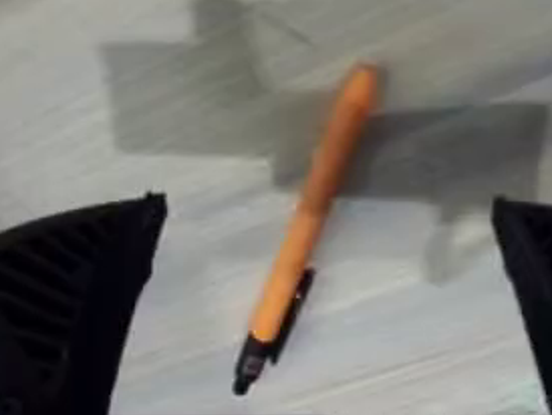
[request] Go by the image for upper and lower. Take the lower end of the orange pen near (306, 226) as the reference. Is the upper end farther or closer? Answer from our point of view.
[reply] closer
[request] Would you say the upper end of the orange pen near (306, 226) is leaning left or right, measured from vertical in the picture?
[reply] right
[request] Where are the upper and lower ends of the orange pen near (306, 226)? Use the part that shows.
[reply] (367, 64) and (242, 396)
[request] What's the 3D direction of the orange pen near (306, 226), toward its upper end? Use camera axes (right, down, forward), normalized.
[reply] [0.28, -0.80, -0.53]
